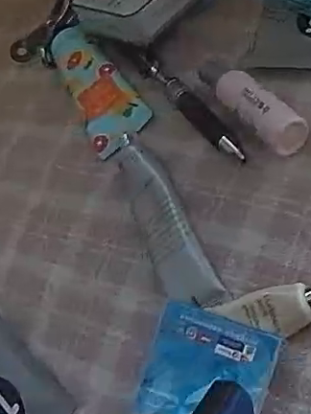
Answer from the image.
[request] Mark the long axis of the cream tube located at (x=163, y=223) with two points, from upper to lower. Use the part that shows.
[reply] (x=127, y=133) and (x=202, y=312)
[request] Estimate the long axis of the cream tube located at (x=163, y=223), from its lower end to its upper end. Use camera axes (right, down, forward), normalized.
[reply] x=-0.33, y=-0.77, z=0.55
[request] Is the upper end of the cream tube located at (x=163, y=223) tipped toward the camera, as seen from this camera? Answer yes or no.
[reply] no
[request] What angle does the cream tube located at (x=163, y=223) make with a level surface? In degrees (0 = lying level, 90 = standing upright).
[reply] 5°
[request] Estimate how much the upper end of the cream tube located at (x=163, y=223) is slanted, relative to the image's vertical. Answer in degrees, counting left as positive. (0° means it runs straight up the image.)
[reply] 23
